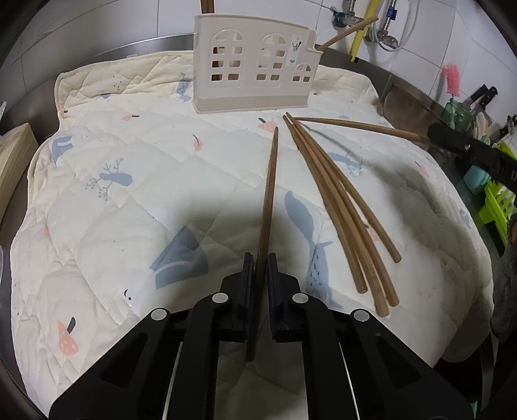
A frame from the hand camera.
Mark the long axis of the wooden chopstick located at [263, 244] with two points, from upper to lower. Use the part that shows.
[276, 126] and [250, 360]
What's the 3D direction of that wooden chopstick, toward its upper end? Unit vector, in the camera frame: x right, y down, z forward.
[0.11, -0.79, 0.61]
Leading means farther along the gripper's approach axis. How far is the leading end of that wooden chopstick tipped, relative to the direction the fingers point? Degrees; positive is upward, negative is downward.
37
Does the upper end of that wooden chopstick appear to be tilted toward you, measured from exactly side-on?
nope
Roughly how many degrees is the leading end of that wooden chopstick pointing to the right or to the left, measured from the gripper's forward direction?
right by 8 deg
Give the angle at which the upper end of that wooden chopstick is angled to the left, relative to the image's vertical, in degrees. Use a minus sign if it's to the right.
-6
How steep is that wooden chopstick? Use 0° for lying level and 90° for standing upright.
0 deg
